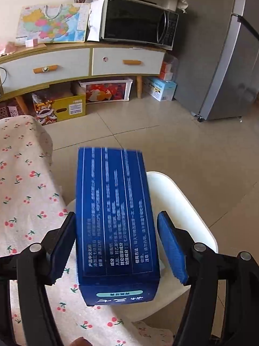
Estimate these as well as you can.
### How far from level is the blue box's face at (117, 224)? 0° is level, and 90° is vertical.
3 degrees.

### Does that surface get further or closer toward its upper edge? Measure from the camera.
Further.

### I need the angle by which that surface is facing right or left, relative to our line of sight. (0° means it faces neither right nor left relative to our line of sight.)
Right by 4 degrees.

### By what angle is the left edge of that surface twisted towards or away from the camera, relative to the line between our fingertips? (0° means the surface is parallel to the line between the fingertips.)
Towards by 3 degrees.

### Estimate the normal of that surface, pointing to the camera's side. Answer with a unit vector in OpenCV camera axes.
[0.13, -0.59, -0.80]

